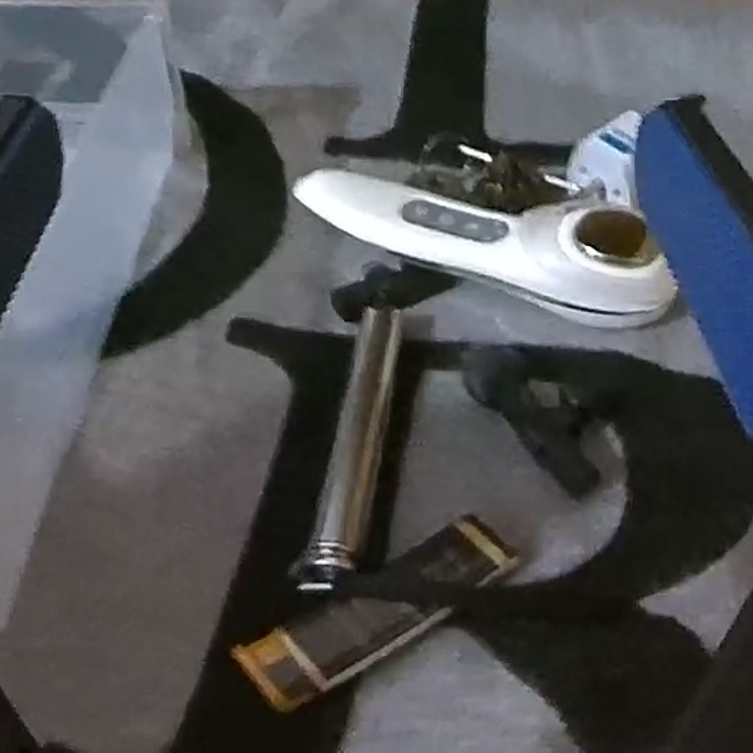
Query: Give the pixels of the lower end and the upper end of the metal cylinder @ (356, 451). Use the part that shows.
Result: (325, 593) and (384, 306)
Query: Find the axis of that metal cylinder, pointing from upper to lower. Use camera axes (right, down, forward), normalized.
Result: [-0.14, 0.80, -0.58]
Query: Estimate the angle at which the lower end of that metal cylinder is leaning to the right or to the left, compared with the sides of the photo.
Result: 12 degrees left
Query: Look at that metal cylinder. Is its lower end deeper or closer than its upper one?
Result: closer
